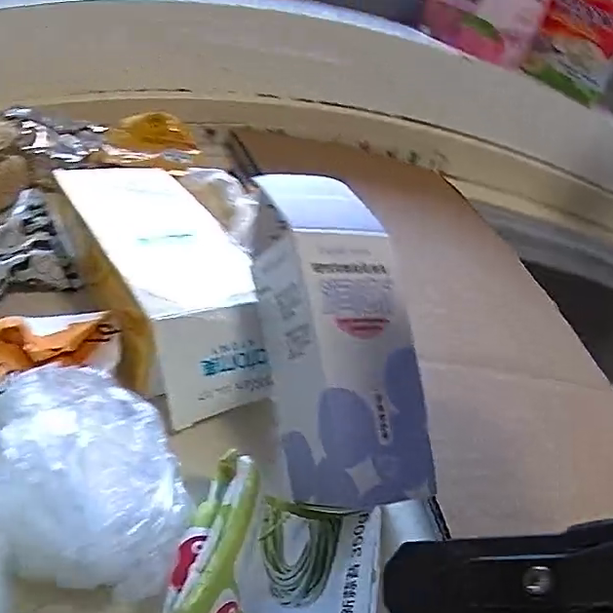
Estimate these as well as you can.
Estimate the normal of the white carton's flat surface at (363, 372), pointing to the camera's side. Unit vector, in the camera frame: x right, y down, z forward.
(0.46, -0.25, -0.85)
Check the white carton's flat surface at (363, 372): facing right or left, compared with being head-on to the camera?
right
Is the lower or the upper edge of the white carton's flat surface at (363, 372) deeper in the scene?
the upper edge
